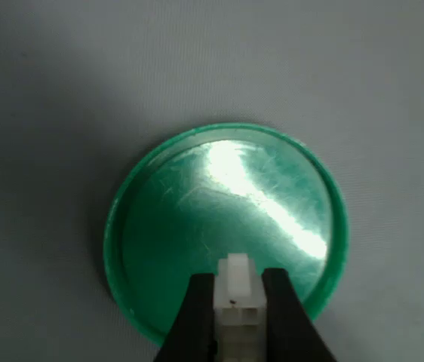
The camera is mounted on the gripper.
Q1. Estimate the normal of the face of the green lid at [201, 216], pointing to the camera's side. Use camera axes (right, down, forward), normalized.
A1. x=0.11, y=0.21, z=-0.97

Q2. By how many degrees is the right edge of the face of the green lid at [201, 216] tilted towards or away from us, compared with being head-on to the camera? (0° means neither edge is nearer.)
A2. Away from us by 6°

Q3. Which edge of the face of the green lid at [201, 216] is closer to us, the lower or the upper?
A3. The upper edge

